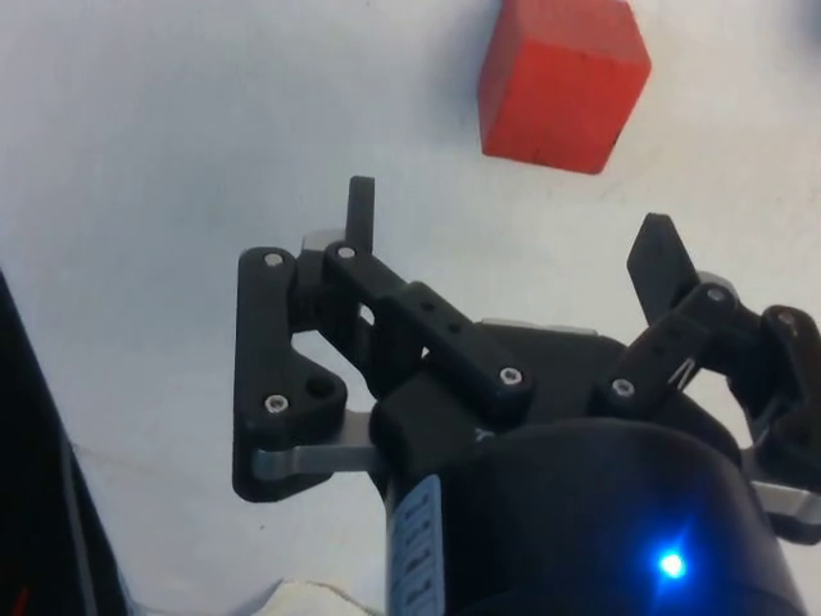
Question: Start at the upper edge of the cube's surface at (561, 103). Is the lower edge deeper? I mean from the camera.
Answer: Yes

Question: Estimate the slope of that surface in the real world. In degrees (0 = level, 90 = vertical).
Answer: 2 deg

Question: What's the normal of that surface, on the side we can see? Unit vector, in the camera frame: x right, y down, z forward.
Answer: [-0.03, 0.72, -0.70]

